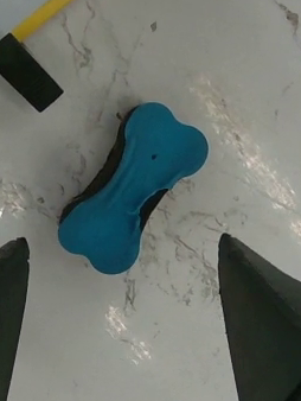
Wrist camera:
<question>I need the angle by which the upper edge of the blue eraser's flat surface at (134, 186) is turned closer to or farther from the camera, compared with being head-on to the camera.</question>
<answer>Closer to the camera by 5 deg</answer>
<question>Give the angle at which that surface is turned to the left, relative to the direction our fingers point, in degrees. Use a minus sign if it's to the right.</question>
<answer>-8</answer>
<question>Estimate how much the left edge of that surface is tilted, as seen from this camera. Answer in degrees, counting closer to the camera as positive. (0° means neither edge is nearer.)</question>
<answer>6</answer>
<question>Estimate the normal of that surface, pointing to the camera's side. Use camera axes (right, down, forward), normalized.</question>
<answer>(0.14, 0.12, -0.98)</answer>
